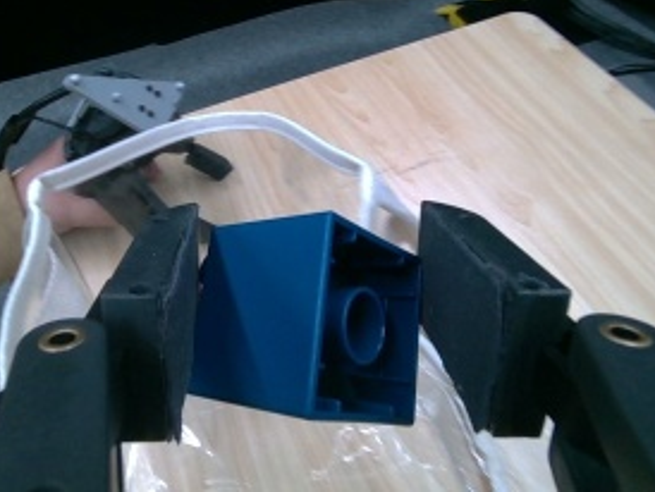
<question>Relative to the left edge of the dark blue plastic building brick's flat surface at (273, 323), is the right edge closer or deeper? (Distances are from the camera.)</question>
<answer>Closer</answer>
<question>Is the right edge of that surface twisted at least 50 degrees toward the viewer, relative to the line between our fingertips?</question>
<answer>No</answer>
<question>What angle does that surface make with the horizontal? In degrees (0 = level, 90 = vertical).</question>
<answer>35 degrees</answer>
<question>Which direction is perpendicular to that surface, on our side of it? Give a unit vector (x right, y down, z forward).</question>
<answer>[-0.51, -0.22, -0.84]</answer>
